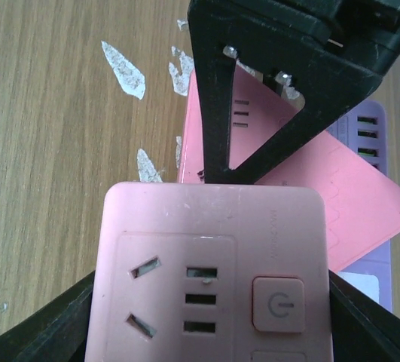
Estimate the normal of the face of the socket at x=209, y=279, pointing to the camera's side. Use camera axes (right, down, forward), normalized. (-0.07, -0.20, -0.98)
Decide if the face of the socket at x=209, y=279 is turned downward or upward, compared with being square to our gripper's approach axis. Up.
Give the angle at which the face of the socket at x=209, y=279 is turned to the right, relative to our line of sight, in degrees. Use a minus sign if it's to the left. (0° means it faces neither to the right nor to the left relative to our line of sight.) -2
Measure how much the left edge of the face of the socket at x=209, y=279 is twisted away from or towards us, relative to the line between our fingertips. Away by 2°.
